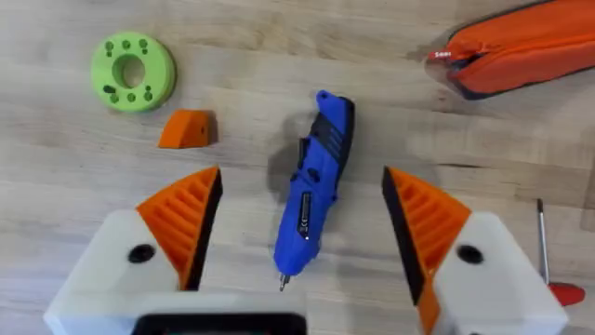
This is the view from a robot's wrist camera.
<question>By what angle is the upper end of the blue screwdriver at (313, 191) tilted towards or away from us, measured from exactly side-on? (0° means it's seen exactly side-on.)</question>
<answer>7° towards us</answer>
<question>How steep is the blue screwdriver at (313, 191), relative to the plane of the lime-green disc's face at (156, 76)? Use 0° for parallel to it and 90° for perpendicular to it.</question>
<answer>3°</answer>
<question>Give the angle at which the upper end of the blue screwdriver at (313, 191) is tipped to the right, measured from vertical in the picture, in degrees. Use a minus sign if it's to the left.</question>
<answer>17</answer>
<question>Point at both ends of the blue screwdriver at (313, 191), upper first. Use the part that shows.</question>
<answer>(342, 95) and (282, 291)</answer>
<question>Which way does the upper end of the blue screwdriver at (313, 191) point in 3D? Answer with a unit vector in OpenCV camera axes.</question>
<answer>(0.29, -0.96, -0.06)</answer>
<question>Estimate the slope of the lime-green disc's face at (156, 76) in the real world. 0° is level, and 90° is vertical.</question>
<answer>1°</answer>
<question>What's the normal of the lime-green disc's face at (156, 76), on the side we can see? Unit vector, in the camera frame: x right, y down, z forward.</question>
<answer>(-0.05, 0.09, -0.99)</answer>
